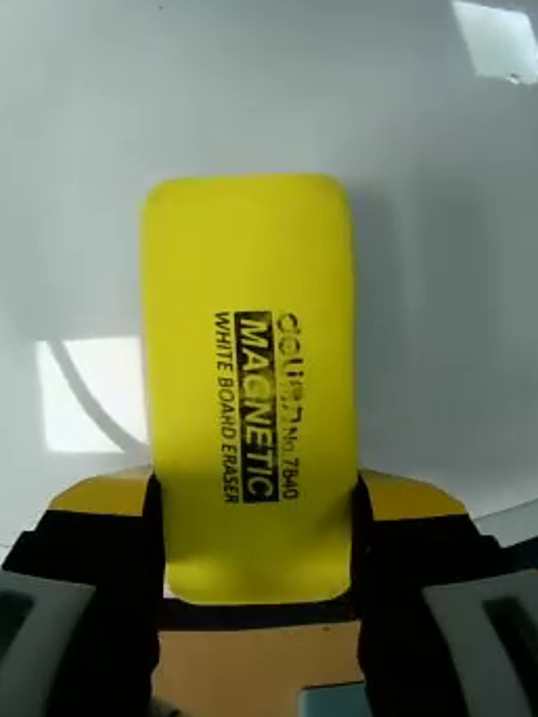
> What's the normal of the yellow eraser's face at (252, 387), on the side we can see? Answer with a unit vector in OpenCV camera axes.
[0.03, 0.10, -1.00]
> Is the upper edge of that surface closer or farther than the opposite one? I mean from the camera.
Closer
